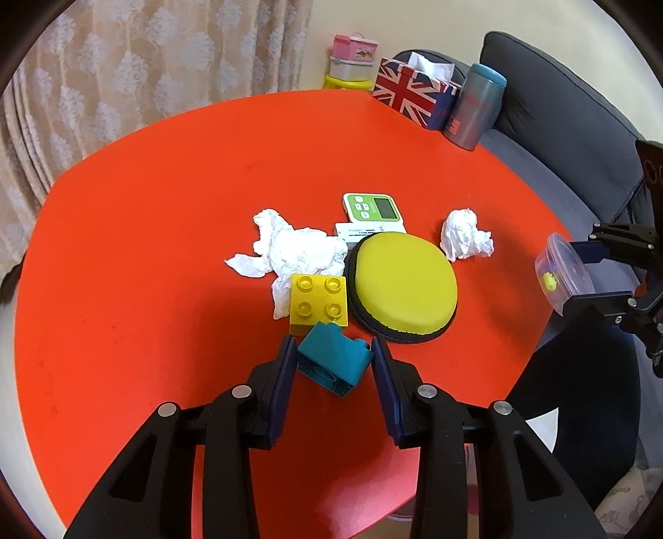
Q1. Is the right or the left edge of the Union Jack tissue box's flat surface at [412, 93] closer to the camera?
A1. Right

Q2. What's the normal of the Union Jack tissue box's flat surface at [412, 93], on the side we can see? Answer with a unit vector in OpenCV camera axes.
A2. (-0.86, 0.35, -0.38)

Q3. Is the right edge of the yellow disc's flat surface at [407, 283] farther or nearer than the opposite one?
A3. Farther

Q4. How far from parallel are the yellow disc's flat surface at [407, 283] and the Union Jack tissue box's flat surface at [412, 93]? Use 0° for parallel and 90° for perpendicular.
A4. 90 deg

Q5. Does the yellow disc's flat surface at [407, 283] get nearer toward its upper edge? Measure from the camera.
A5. Nope

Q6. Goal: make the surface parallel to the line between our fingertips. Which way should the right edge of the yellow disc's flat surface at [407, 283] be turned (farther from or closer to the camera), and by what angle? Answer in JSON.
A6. {"turn": "closer", "degrees": 8}

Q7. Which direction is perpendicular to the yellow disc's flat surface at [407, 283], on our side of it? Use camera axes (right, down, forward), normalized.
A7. (0.15, -0.54, -0.83)

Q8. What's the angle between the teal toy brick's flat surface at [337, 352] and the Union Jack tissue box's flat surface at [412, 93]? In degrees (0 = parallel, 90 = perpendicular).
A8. 89 deg

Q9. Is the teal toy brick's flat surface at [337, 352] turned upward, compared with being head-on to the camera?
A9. Yep

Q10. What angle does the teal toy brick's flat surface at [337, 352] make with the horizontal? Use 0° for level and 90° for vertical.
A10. 3 deg

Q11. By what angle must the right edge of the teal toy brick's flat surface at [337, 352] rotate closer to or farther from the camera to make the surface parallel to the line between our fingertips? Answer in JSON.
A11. {"turn": "closer", "degrees": 6}

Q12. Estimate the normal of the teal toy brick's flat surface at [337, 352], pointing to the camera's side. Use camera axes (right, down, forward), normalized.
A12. (0.10, -0.57, -0.82)

